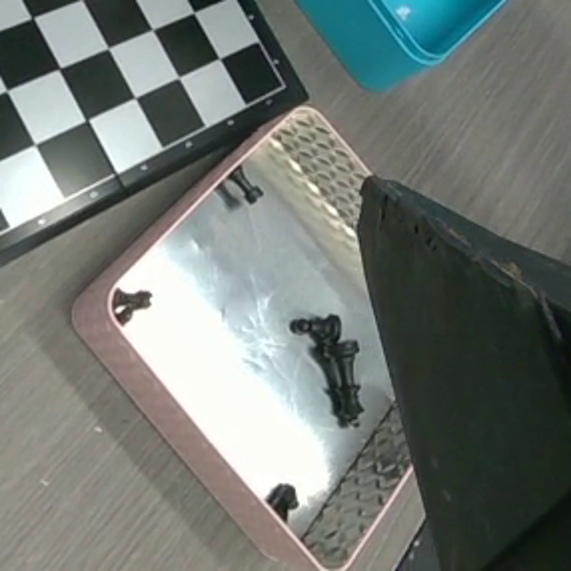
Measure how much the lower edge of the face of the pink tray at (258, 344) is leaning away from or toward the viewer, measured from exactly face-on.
toward by 4 deg

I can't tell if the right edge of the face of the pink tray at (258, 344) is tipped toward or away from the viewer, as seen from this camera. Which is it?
away

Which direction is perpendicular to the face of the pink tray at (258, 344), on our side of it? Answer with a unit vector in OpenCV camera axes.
x=0.54, y=-0.13, z=-0.83

